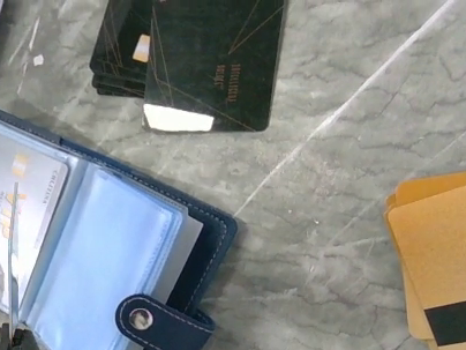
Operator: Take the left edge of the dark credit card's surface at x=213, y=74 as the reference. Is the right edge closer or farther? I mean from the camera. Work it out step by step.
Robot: Normal (right, down, forward): x=-0.22, y=-0.06, z=-0.97
Result: closer
